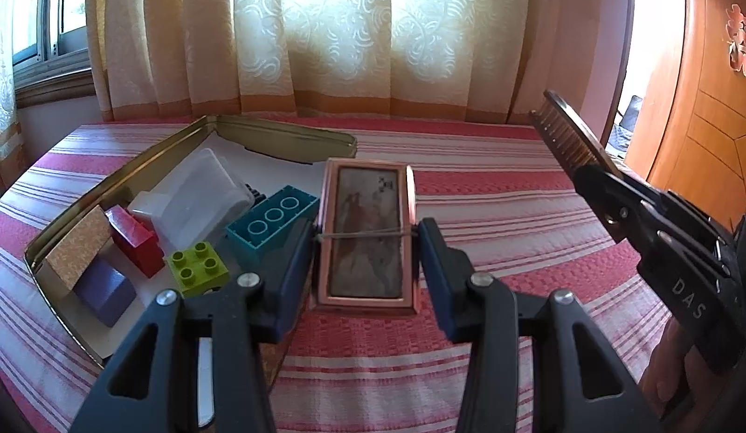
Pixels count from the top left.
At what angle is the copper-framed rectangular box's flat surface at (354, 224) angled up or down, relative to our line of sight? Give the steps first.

Normal (right, down, forward): [0.11, -0.44, -0.89]
Result: up by 24 degrees

